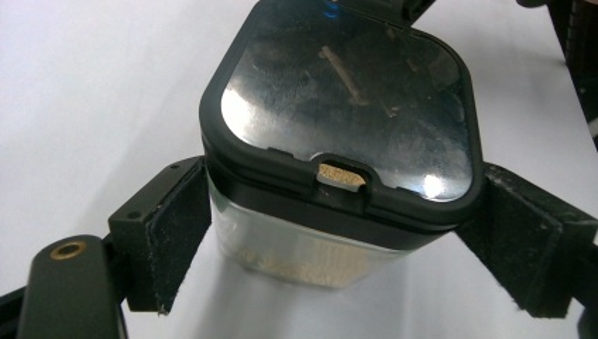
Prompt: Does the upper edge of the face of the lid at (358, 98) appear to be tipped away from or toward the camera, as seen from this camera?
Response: Away from the camera

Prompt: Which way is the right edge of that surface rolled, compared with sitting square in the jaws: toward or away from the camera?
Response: Away from the camera

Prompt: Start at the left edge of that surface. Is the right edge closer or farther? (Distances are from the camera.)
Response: Farther

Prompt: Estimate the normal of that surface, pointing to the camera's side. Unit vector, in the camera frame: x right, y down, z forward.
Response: x=0.17, y=-0.49, z=-0.86

